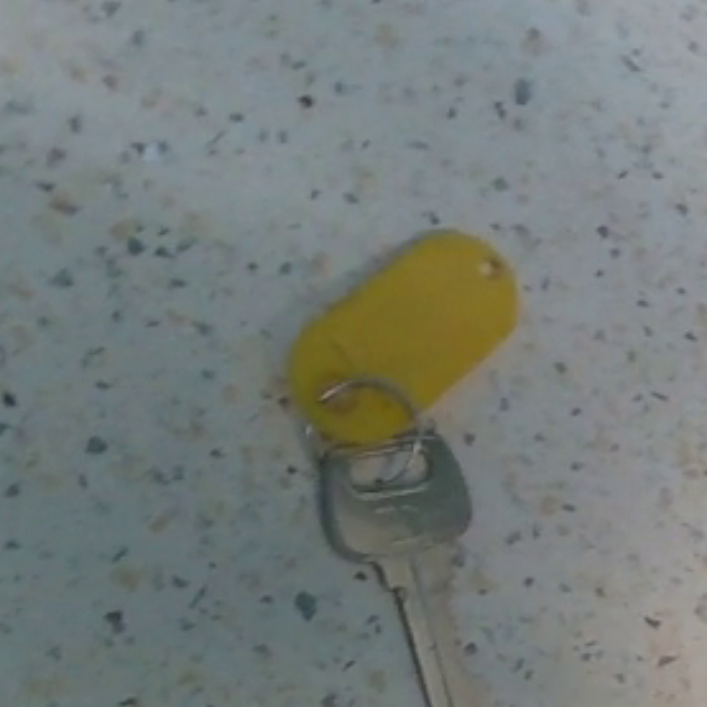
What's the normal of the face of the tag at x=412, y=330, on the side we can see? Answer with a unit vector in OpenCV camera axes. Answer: x=0.34, y=-0.34, z=-0.88
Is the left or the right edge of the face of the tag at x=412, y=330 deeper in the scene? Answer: Right
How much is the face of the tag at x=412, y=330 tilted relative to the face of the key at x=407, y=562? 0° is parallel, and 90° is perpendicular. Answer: 7°
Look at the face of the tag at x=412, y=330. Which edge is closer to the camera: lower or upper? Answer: Lower
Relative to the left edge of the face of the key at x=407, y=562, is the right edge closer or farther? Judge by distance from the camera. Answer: Farther
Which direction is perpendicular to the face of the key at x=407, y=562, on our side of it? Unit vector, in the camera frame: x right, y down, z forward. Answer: x=0.25, y=-0.29, z=-0.93
